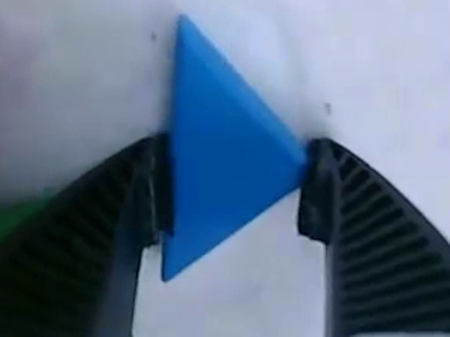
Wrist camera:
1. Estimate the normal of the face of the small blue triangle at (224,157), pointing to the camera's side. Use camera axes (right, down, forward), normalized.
[-0.02, 0.51, -0.86]
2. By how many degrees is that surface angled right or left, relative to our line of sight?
1 degree left
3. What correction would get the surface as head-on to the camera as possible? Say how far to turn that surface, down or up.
turn it 30 degrees up
